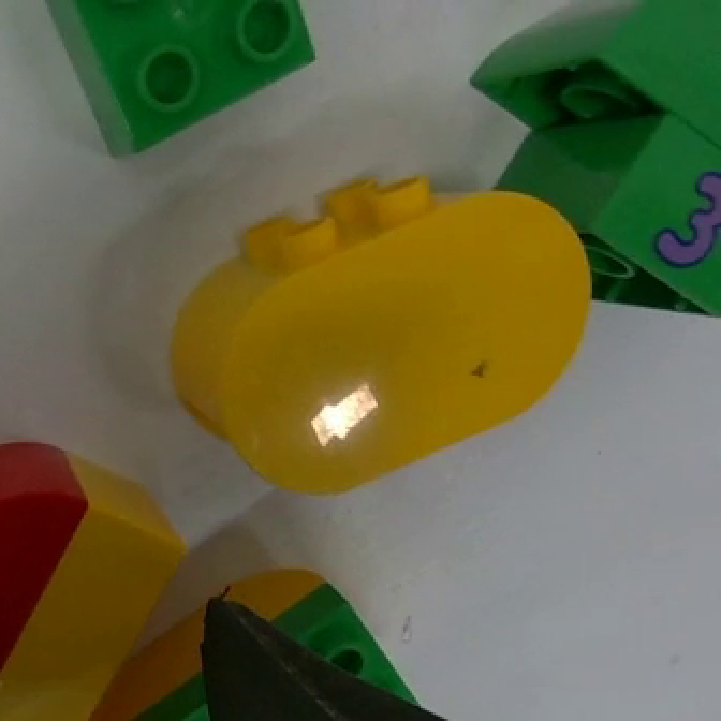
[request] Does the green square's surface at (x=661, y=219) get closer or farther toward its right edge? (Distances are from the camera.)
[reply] farther
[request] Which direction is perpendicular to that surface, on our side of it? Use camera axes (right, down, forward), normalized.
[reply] (0.42, 0.19, -0.89)
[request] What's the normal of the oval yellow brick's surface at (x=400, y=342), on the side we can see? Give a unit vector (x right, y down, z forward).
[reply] (0.44, 0.17, -0.88)
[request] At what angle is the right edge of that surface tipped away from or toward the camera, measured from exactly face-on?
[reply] away by 29 deg
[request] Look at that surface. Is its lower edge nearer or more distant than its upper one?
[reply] more distant
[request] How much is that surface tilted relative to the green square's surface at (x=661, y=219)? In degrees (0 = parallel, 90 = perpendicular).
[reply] 2 deg
